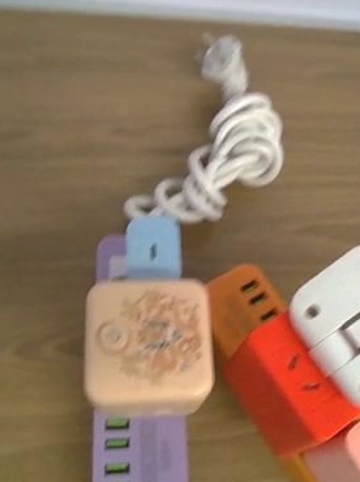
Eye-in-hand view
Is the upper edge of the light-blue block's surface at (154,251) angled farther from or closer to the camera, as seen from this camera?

farther

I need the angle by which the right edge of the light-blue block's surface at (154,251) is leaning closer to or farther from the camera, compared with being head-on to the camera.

3° closer

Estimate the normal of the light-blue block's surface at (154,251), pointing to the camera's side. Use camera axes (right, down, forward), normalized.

(0.00, -0.44, -0.90)

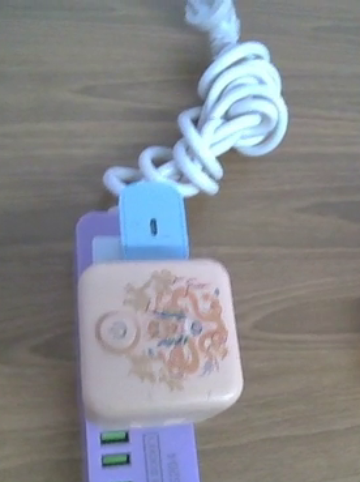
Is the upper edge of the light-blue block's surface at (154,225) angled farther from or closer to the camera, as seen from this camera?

farther

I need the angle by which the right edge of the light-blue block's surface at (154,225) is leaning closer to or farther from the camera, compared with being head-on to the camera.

3° farther

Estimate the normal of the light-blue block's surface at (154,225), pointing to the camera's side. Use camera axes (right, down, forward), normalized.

(0.09, -0.43, -0.90)

